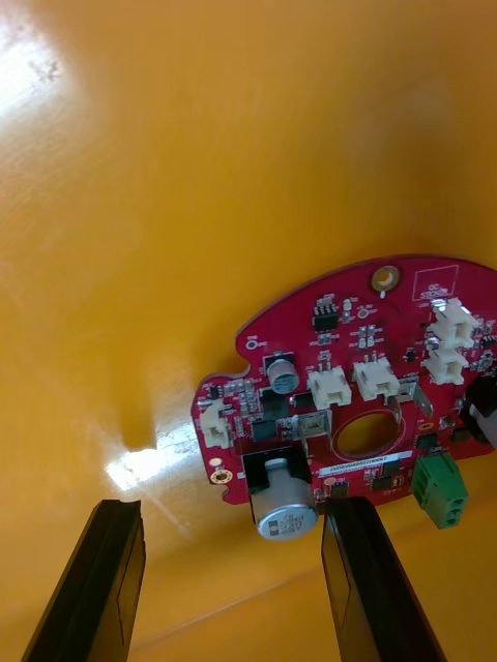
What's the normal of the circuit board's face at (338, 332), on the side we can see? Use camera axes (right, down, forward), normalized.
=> (0.16, 0.55, -0.82)
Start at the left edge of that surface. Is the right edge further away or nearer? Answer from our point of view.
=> further away
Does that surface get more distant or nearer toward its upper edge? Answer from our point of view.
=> nearer
